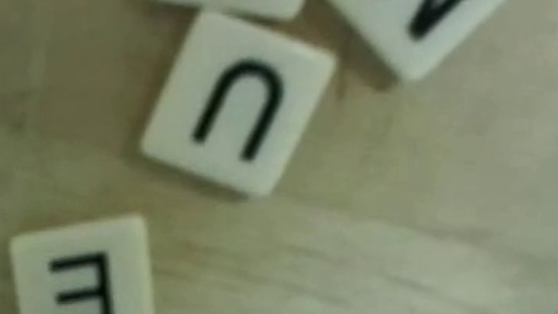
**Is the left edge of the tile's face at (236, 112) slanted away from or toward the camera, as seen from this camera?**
toward

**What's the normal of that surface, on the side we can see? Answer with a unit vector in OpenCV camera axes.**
x=0.23, y=0.17, z=-0.96

